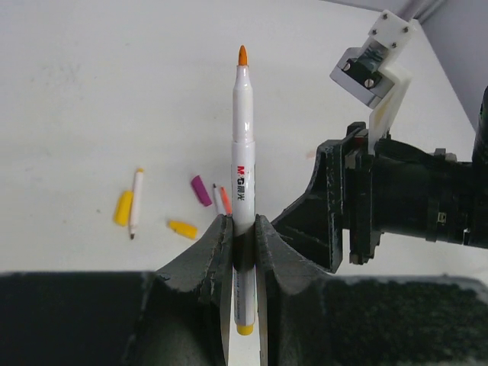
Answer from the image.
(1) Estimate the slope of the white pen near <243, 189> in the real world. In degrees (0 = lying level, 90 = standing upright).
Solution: 32°
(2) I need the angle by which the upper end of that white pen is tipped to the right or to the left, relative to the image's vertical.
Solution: 0°
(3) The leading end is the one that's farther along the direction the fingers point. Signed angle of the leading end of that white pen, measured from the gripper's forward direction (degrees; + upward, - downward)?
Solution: 52
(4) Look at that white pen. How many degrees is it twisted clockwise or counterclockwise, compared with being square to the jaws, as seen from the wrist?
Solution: 0°
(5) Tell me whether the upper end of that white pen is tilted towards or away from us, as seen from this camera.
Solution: towards us
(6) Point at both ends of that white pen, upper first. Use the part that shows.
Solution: <243, 46> and <243, 335>
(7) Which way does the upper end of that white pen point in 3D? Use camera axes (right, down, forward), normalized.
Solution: x=0.00, y=-0.98, z=-0.21
